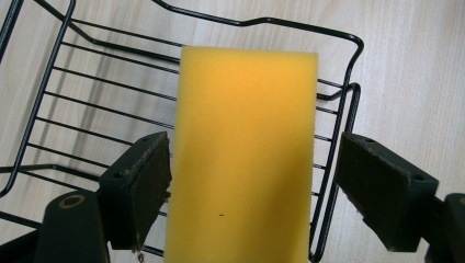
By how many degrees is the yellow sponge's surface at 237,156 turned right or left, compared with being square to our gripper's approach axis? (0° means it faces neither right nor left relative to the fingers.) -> left by 1°
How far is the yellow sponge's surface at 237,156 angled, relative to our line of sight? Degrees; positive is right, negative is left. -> 0
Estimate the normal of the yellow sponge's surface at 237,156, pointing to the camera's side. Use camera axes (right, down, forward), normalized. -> [-0.02, -0.07, -1.00]
